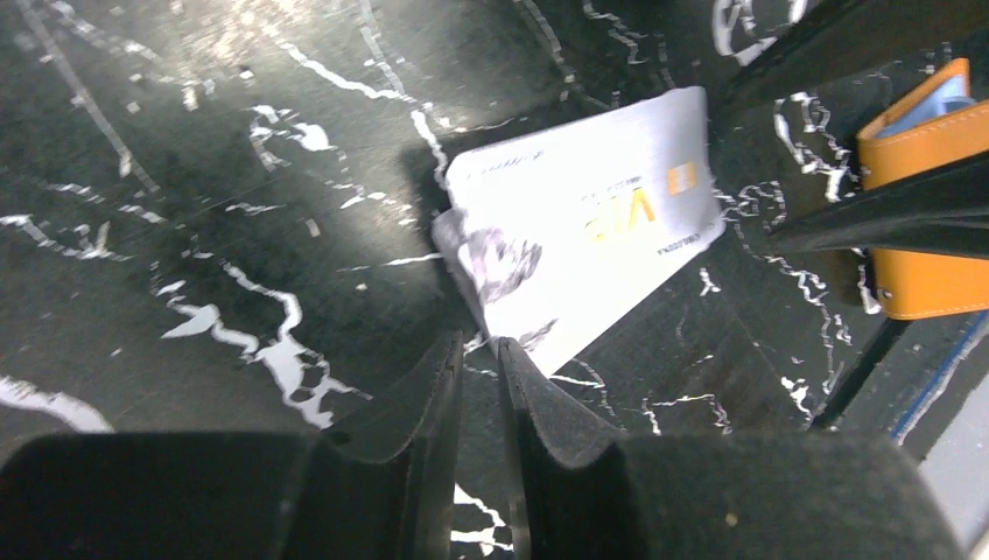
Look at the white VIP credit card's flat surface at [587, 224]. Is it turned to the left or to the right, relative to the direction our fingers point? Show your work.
Normal (right, down, forward): x=0.44, y=0.25, z=-0.87
Fingers: x=-0.01, y=-0.76, z=0.65
Result: To the right
